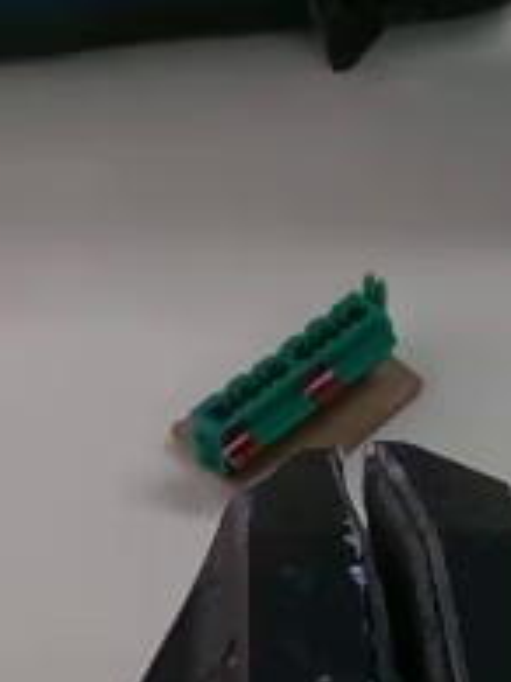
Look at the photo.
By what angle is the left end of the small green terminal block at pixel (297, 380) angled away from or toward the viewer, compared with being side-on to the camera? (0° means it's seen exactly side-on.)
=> toward by 23°
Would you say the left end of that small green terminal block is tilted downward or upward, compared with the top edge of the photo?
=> down
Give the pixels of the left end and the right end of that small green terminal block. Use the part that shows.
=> (195, 456) and (400, 302)
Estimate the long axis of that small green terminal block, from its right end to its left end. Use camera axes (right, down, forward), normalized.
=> [-0.74, 0.54, -0.39]
